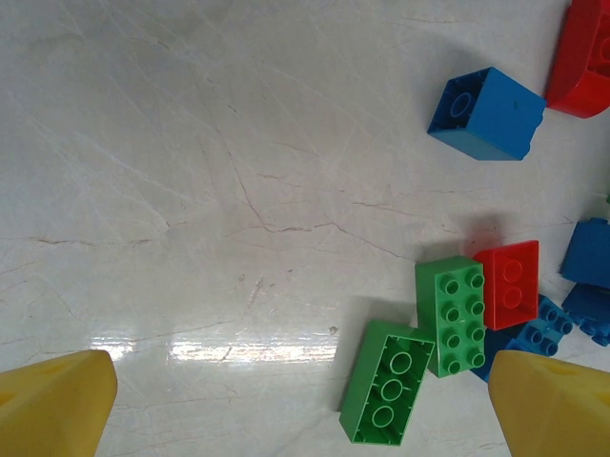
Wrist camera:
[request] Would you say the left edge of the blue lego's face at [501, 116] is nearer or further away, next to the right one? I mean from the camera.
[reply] Nearer.
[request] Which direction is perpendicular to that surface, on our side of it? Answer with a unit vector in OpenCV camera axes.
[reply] (0.26, 0.19, -0.95)
